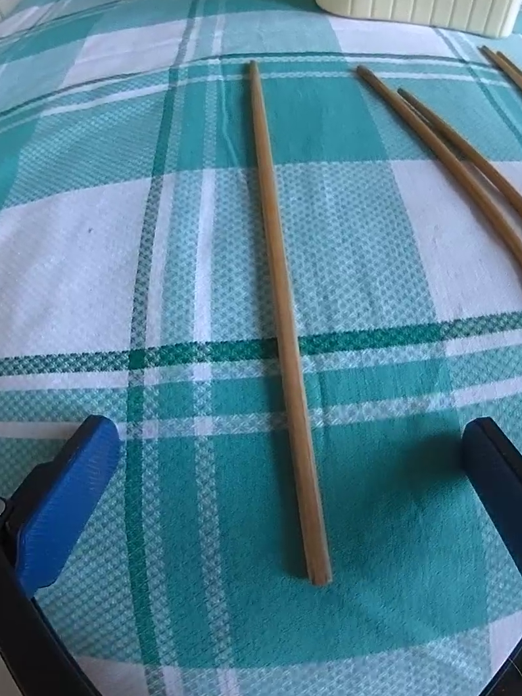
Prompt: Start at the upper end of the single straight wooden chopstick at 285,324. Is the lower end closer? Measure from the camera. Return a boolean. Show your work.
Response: Ends: lower 320,586; upper 251,61
Axis, upper to lower (right, down, forward): x=0.09, y=0.92, z=-0.37
Result: true

